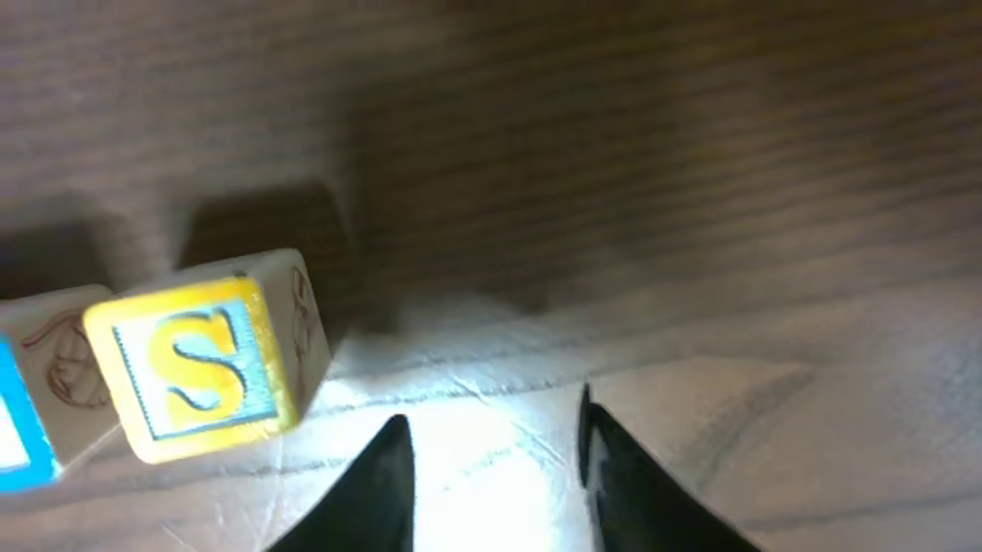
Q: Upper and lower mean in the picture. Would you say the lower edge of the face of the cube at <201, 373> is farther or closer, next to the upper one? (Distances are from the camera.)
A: farther
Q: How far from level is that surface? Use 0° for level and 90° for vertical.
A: 1 degree
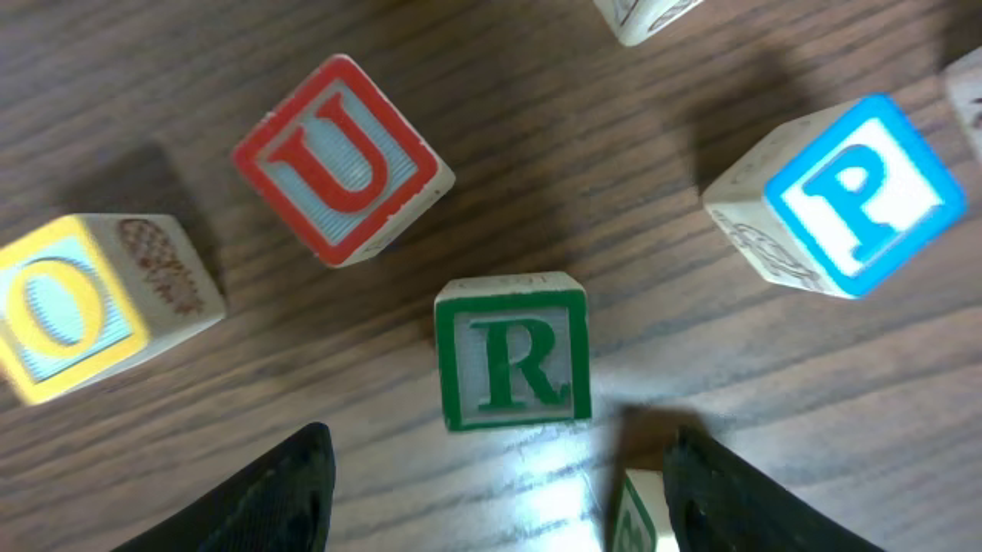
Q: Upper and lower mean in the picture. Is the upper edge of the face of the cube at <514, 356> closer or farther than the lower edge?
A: closer
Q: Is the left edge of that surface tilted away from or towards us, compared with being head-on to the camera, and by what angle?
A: 2 degrees towards
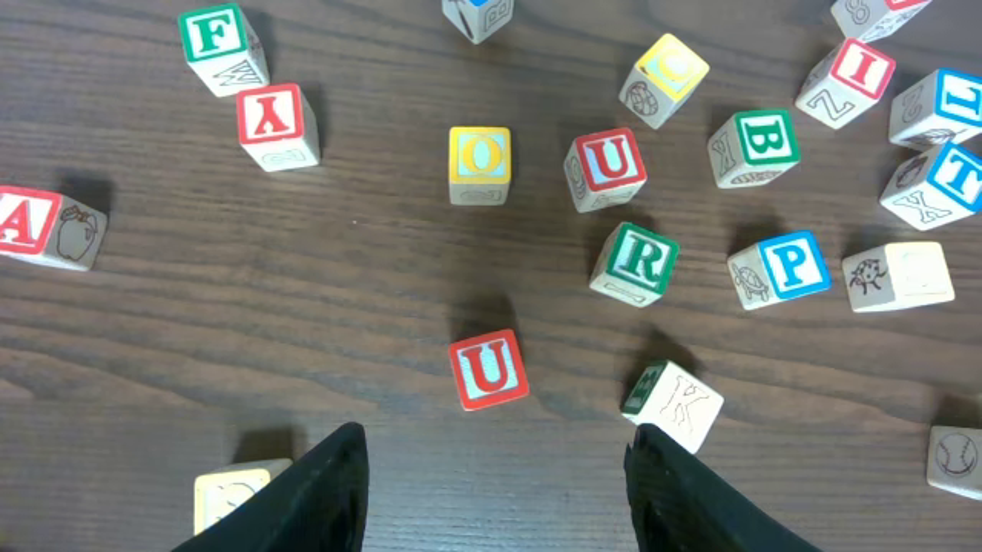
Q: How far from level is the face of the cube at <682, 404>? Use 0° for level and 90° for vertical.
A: 6 degrees
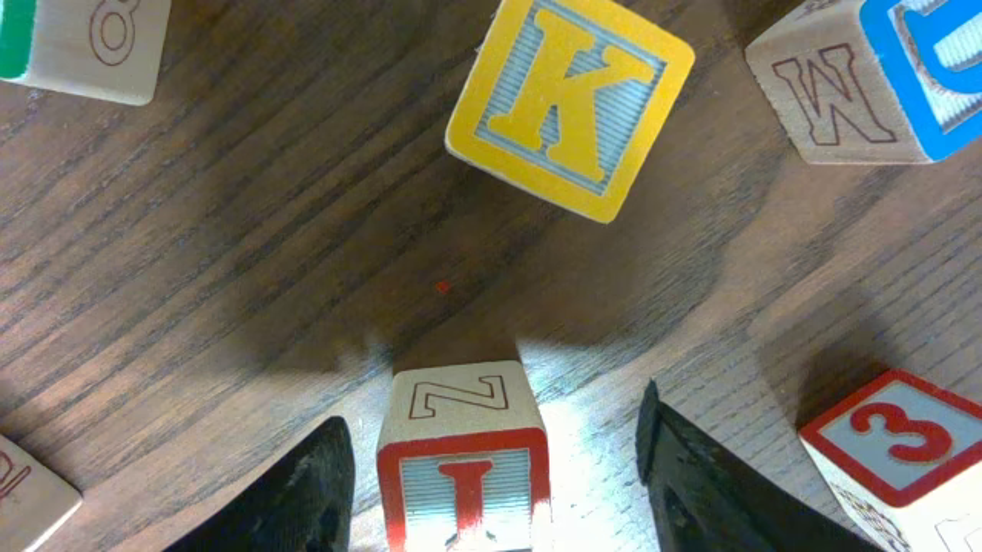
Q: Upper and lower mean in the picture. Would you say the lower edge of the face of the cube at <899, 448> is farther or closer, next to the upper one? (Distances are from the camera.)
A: closer
